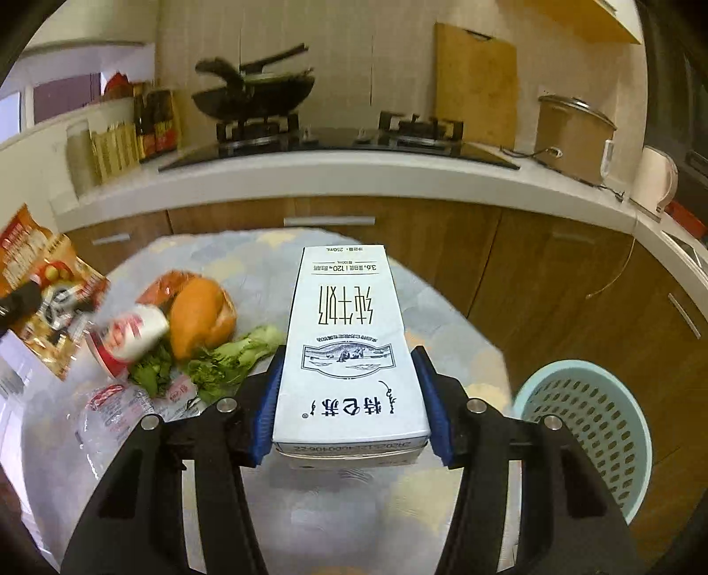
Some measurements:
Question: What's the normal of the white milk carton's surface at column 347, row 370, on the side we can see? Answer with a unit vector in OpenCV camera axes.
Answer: (0.01, -0.82, -0.58)

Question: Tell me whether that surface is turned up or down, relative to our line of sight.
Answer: Up

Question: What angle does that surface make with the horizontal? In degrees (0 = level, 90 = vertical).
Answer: 6°

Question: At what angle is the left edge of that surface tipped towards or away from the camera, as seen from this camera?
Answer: 0°

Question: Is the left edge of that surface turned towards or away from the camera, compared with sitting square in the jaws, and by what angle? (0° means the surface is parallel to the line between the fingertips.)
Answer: 0°

